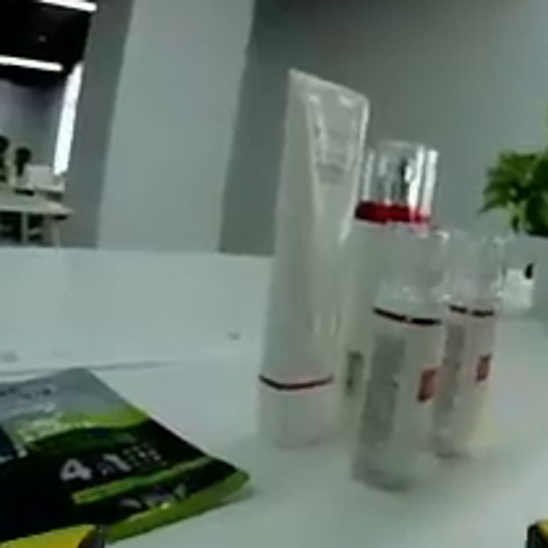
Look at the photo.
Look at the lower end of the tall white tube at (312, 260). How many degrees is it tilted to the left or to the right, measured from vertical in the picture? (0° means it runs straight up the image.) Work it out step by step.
Ends: lower (290, 445); upper (334, 75)
Result: Left by 7 degrees.
